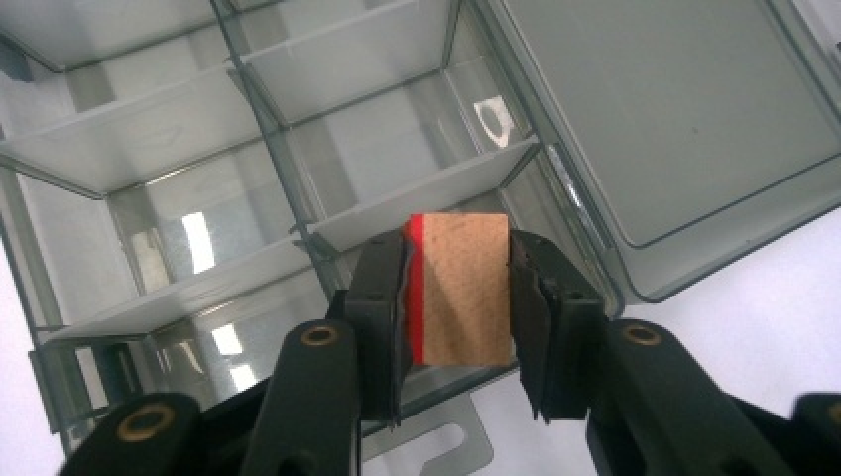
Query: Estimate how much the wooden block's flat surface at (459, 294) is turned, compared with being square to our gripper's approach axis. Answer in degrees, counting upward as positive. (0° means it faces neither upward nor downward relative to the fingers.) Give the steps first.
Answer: Normal (right, down, forward): (0.01, 0.00, -1.00)
Fingers: (-0.01, -0.31, 0.95)
Result: 18
